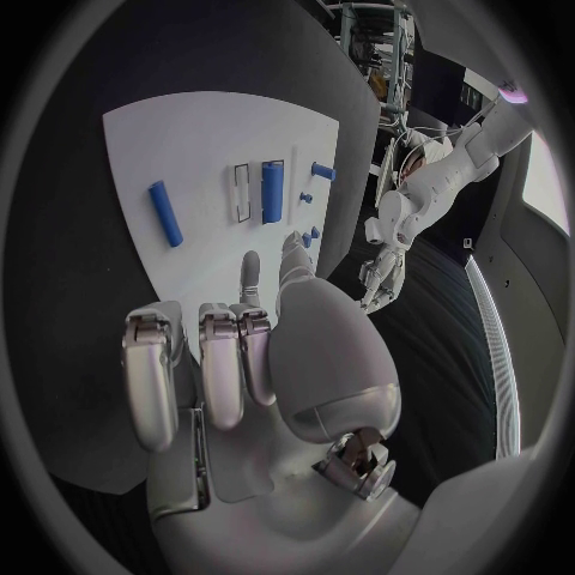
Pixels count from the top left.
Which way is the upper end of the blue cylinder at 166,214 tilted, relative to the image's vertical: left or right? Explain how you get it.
Ends: upper 155,183; lower 177,245
Result: left

